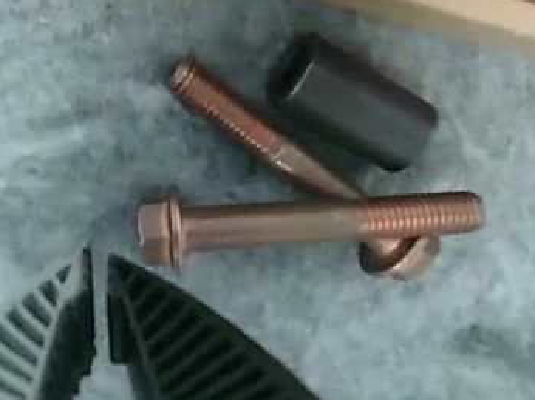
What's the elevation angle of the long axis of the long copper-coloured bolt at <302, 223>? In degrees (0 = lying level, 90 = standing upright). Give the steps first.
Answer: Ends: right <484, 213>; left <138, 233>
Axis, left to right (right, down, forward): [0.97, -0.05, 0.24]
Up: [0.26, 0.14, -0.95]
Result: 1°.
